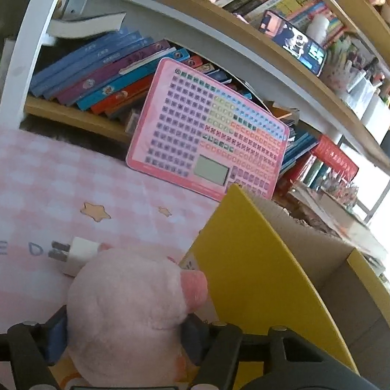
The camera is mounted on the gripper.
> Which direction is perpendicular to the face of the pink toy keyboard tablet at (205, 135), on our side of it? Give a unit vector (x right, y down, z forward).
(0.44, 0.12, -0.89)
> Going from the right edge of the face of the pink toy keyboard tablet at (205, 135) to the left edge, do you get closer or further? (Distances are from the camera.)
Closer.
